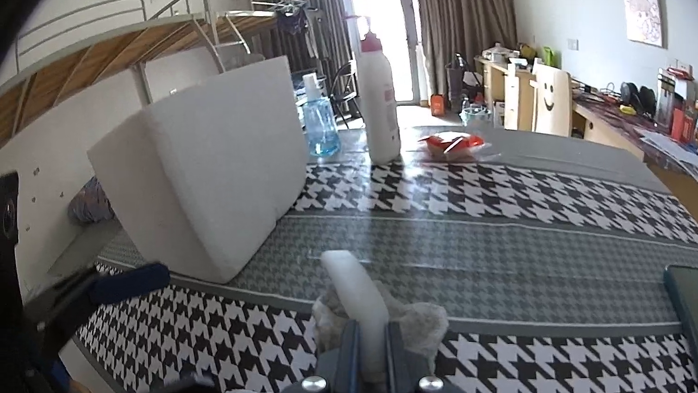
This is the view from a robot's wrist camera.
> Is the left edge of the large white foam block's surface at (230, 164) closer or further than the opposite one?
Closer.
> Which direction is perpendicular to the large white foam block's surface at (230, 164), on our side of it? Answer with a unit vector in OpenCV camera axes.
(0.93, 0.05, -0.37)
